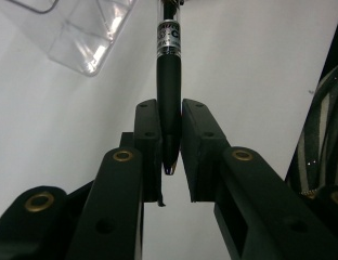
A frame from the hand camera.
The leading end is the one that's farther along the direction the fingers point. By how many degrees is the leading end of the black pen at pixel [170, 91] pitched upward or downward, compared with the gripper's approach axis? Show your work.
Ends: upper [170, 0]; lower [170, 173]
Axis, lower to upper (right, down, forward): x=0.00, y=-1.00, z=0.06
Fingers: x=-0.06, y=-0.30, z=0.95
Result: Upward by 69°.
